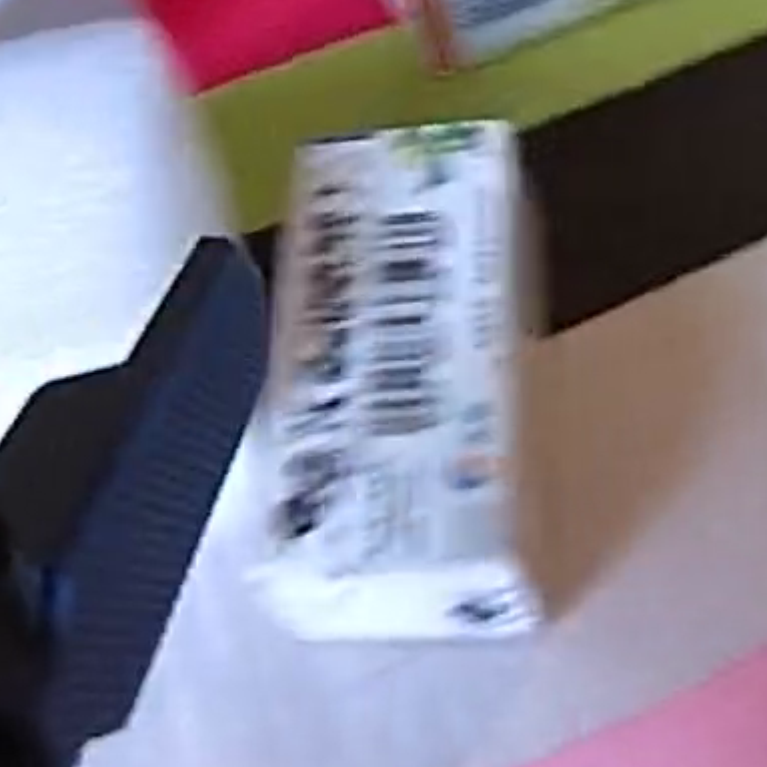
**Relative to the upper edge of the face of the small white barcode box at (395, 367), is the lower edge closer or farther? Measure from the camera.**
closer

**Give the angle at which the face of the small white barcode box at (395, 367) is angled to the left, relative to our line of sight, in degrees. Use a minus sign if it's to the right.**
16

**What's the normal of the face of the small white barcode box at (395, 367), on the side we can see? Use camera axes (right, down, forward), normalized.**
[-0.23, -0.54, -0.81]

